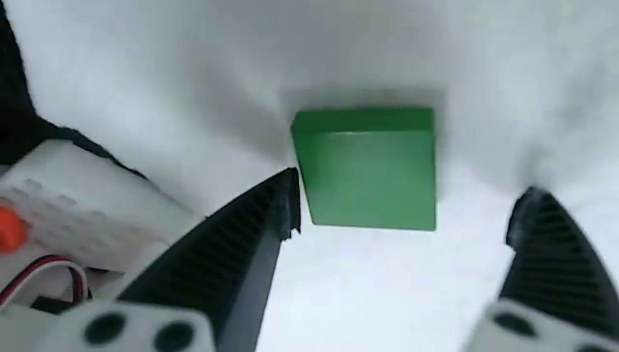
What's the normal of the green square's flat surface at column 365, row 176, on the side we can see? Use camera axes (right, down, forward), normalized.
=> (-0.23, 0.63, -0.75)
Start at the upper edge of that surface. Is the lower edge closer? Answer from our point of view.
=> No
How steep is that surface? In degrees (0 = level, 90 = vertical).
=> 2 degrees
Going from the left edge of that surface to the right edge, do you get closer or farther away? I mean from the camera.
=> Closer
